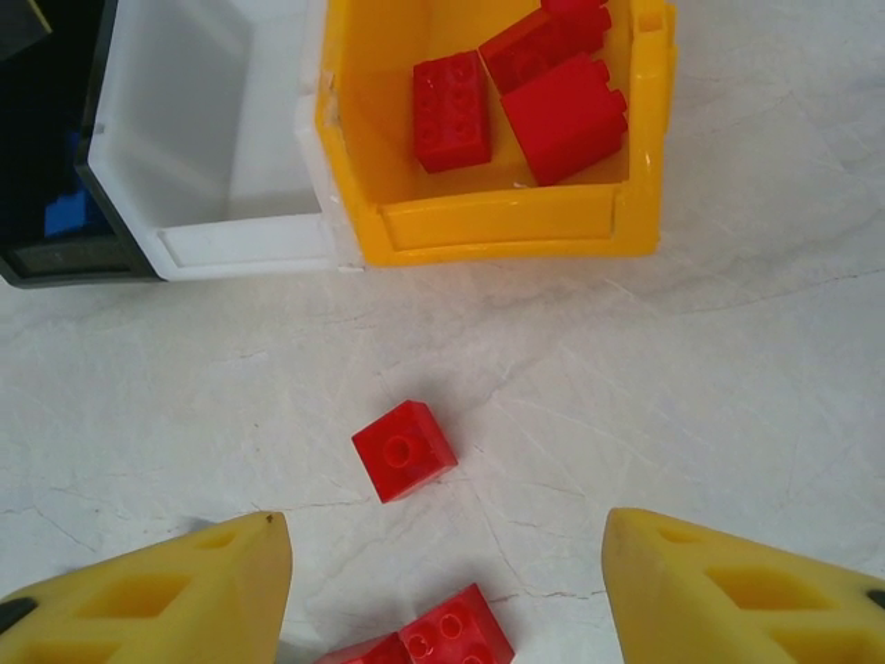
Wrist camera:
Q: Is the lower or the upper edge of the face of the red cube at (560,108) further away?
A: upper
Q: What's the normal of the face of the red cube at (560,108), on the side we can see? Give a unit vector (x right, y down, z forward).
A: x=-0.34, y=-0.11, z=-0.93
